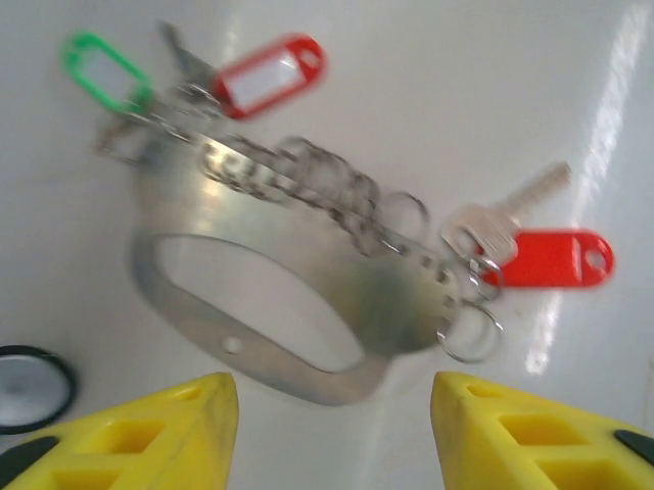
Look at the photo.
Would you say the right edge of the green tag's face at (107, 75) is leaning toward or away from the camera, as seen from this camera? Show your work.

Normal (right, down, forward): [-0.16, 0.02, -0.99]
Result: Toward

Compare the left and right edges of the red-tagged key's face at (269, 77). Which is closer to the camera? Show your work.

Normal (right, down, forward): [-0.16, 0.02, -0.99]
Result: Right

